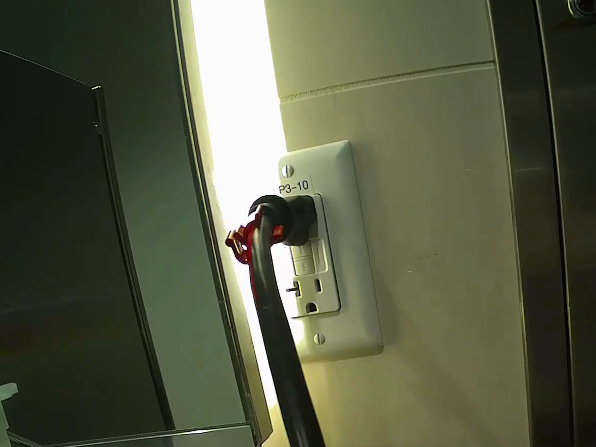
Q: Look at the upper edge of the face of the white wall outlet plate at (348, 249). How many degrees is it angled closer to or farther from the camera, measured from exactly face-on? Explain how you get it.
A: Normal (right, down, forward): x=-0.18, y=-0.09, z=-0.98
Result: 2° farther
